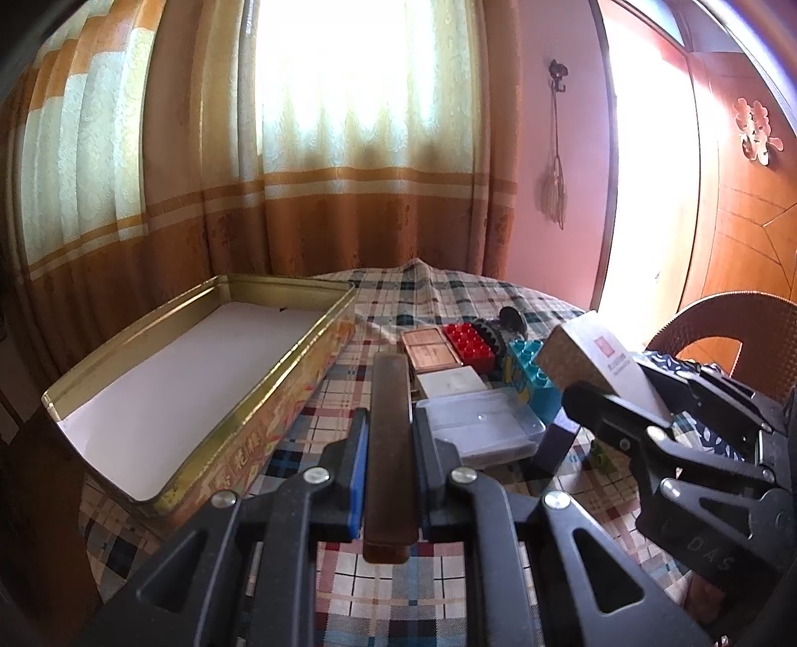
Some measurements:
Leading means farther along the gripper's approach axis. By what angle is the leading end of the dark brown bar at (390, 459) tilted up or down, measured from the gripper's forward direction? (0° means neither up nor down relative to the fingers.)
Up by 21°
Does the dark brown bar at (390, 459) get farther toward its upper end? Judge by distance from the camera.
Yes
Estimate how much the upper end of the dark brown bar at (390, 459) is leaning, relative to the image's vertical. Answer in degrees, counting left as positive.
1
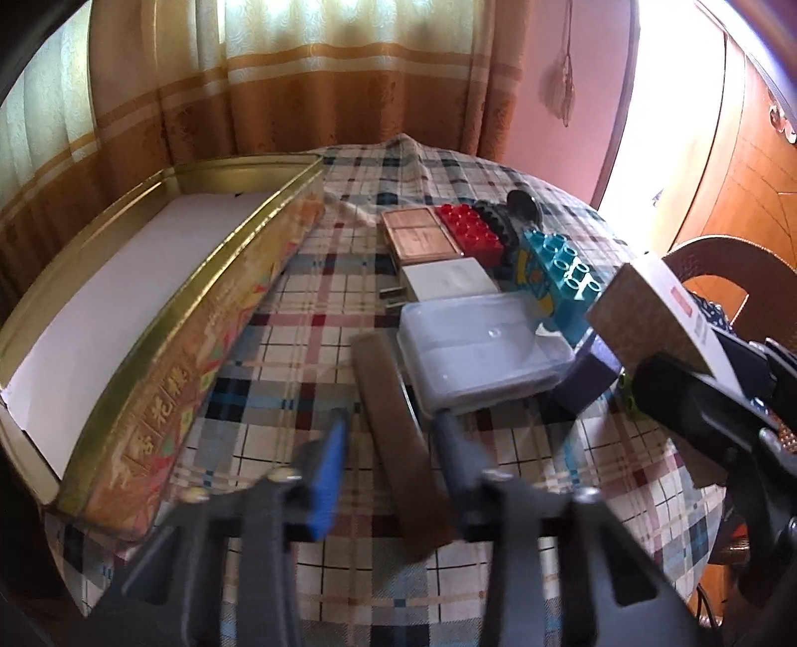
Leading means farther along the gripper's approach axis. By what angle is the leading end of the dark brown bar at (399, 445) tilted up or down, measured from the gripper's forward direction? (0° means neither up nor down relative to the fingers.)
Up by 38°
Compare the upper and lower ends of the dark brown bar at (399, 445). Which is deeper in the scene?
The upper end
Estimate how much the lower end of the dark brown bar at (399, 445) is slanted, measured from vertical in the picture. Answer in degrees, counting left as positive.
-17
